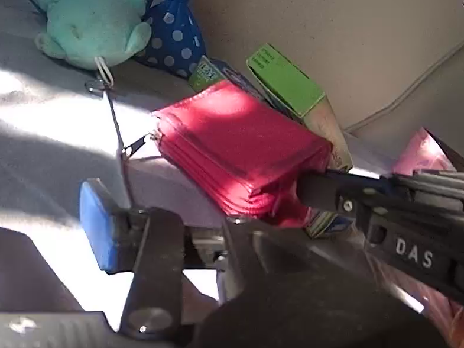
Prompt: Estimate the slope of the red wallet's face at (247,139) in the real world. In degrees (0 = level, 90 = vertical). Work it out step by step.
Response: Normal (right, down, forward): x=0.03, y=-0.75, z=-0.66
Up: x=0.54, y=-0.72, z=-0.44
Result: 32°

